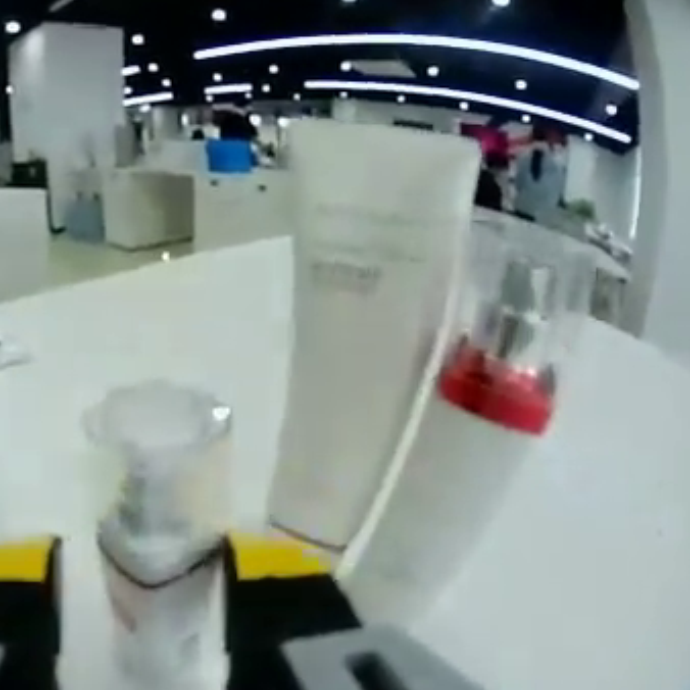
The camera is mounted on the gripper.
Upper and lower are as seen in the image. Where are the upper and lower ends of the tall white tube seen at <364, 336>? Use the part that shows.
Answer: <385, 126> and <308, 540>
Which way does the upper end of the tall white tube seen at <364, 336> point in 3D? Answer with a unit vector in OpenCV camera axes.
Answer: (0.17, -0.91, -0.38)
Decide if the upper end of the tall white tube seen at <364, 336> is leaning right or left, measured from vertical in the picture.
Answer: Right.
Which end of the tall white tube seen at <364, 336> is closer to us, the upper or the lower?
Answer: Upper.
